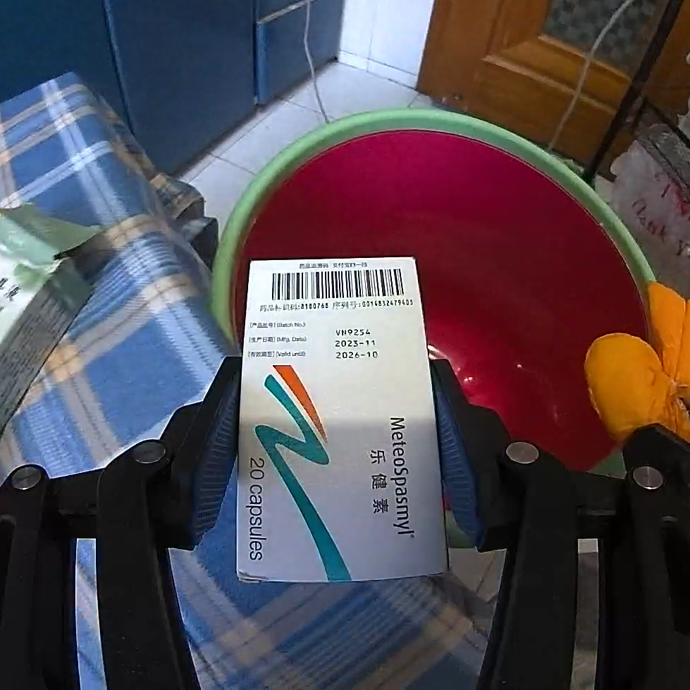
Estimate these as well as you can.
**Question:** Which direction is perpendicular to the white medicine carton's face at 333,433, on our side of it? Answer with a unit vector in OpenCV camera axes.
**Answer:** x=0.03, y=-0.35, z=-0.94

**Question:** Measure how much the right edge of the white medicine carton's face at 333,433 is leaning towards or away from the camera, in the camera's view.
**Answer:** 0 degrees

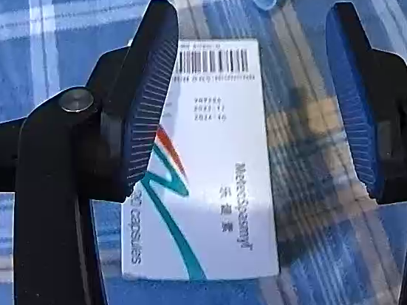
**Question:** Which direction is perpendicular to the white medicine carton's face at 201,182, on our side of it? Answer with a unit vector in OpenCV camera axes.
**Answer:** x=-0.02, y=-0.20, z=-0.98

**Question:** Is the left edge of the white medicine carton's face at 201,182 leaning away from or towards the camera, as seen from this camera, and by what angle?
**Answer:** away by 1 degree

